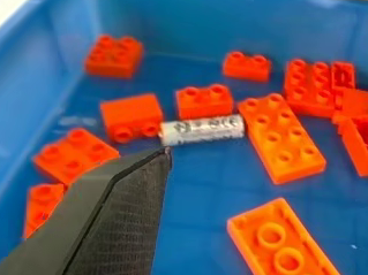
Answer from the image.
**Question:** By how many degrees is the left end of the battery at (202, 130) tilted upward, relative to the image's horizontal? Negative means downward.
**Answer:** -7

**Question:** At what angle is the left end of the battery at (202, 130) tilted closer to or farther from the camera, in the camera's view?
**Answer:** 7° closer.

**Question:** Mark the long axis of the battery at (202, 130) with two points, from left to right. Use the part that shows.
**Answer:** (159, 135) and (244, 124)

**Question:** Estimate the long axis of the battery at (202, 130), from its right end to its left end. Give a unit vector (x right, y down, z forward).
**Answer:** (-0.99, 0.13, -0.08)

